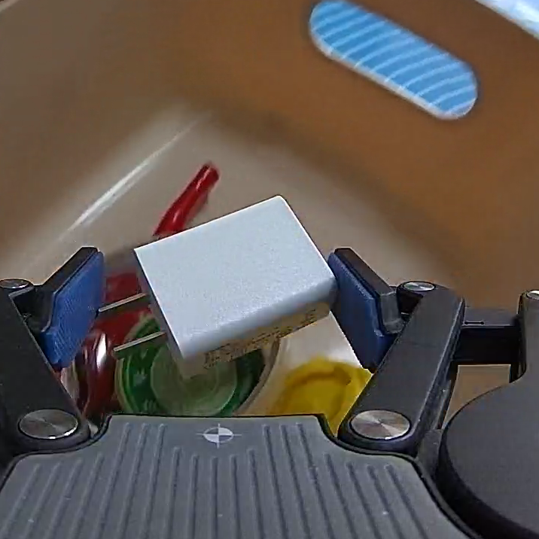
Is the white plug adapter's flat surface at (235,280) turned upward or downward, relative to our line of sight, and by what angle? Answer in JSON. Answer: {"direction": "up", "degrees": 30}
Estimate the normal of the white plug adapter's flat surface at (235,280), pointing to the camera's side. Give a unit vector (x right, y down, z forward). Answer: x=-0.03, y=-0.51, z=-0.86
